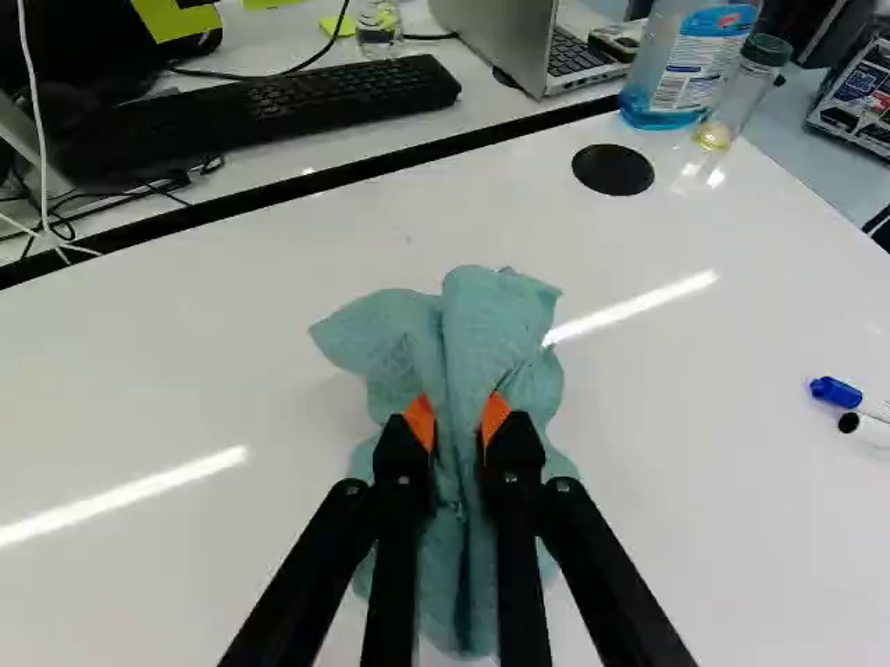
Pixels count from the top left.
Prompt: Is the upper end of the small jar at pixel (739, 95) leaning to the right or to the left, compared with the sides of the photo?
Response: to the right

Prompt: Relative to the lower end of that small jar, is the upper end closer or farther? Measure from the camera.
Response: closer

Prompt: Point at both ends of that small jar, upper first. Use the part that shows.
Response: (775, 37) and (706, 147)

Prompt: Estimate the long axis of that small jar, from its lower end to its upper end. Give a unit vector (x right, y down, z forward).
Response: (-0.11, -0.41, -0.91)

